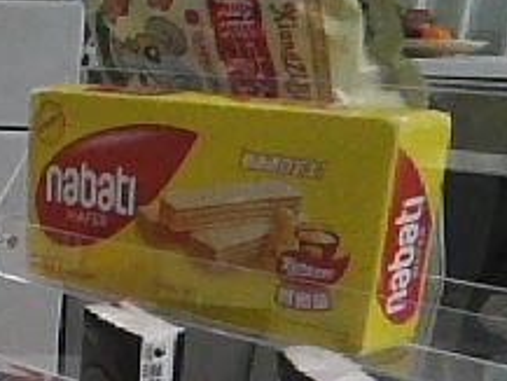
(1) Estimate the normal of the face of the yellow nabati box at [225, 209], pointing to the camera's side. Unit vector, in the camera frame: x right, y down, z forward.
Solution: [-0.60, 0.08, -0.80]
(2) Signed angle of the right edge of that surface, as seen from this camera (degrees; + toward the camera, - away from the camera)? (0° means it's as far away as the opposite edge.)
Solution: 38
